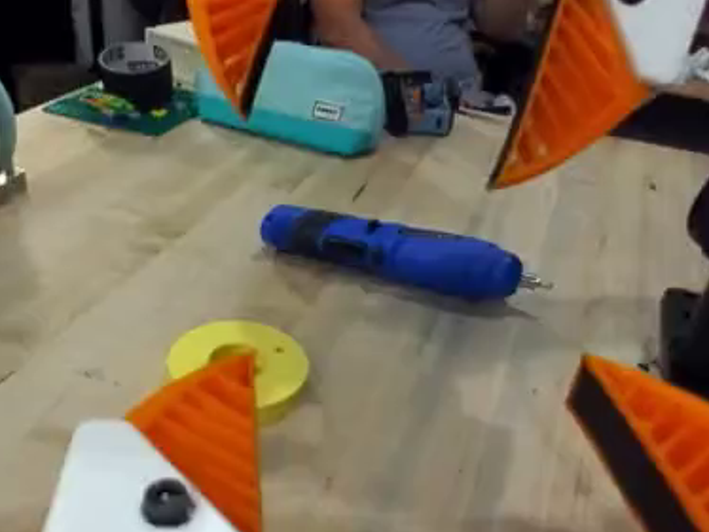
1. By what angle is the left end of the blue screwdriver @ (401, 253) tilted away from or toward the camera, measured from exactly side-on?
Away by 10 degrees.
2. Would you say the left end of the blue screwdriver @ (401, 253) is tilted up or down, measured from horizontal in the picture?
Up.
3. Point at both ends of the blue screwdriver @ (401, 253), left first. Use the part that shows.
(262, 220) and (550, 289)
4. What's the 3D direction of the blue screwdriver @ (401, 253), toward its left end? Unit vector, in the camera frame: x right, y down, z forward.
[-0.94, -0.25, 0.22]
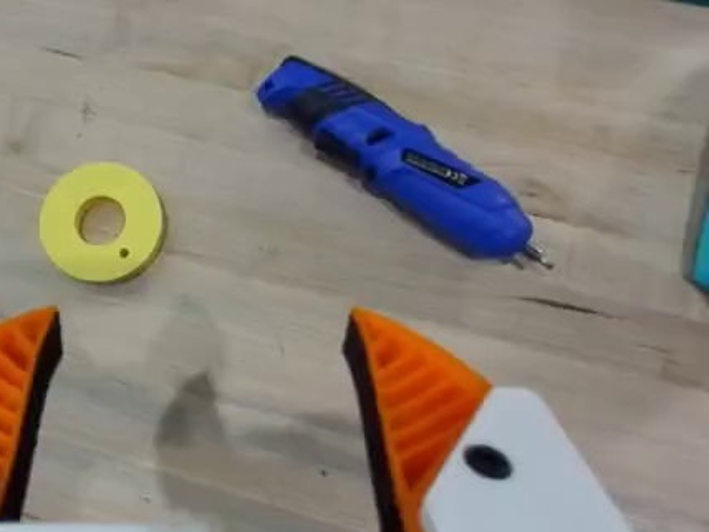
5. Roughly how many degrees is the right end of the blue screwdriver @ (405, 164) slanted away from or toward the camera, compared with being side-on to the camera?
Toward by 6 degrees.
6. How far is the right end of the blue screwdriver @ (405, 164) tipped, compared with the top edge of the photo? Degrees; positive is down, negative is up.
38
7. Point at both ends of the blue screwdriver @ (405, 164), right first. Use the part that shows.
(545, 273) and (275, 63)
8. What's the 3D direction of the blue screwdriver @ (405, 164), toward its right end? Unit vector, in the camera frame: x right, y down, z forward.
[0.75, 0.66, -0.06]
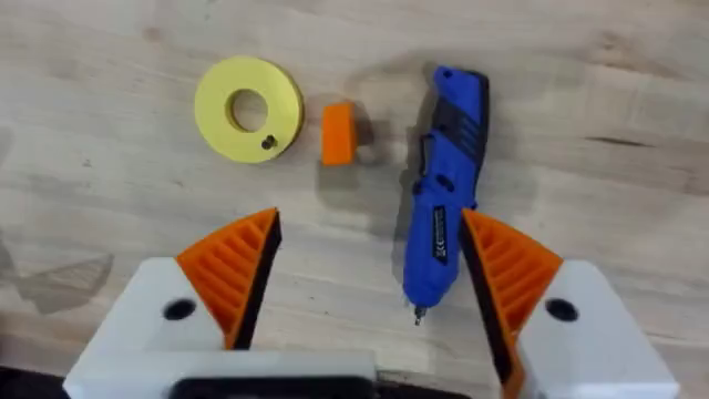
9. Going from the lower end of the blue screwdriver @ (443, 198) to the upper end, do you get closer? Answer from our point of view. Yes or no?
Yes.
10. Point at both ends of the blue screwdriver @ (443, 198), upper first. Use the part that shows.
(469, 69) and (417, 324)
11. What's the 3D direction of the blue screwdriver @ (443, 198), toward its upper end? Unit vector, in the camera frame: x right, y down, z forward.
[0.16, -0.97, -0.21]
